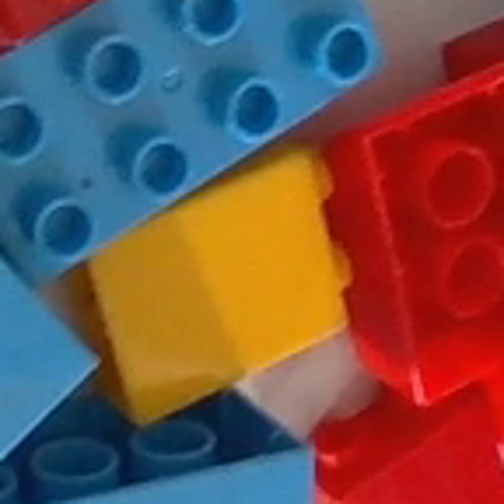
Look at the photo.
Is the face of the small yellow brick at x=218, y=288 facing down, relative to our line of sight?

yes

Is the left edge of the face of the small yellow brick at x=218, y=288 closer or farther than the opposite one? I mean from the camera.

closer

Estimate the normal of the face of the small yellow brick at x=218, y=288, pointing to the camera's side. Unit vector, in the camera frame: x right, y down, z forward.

[0.47, 0.29, -0.83]

